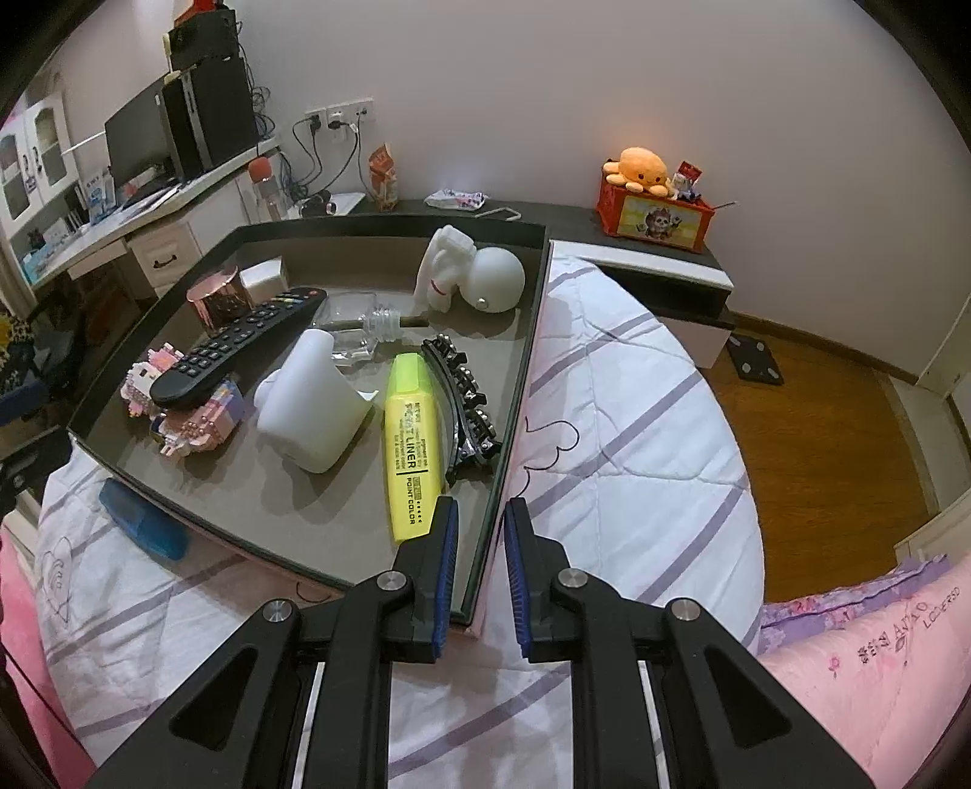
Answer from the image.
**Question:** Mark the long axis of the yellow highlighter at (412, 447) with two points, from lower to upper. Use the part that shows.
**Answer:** (415, 541) and (411, 352)

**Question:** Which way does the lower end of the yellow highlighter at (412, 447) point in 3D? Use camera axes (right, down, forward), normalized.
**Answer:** x=0.11, y=0.82, z=-0.56

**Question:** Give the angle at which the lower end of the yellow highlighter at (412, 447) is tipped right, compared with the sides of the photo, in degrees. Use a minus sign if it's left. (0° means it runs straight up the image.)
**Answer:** 1

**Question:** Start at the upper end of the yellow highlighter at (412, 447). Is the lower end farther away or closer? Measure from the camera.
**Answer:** Closer

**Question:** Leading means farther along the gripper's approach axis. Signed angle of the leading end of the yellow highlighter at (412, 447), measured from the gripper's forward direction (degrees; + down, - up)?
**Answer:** -44

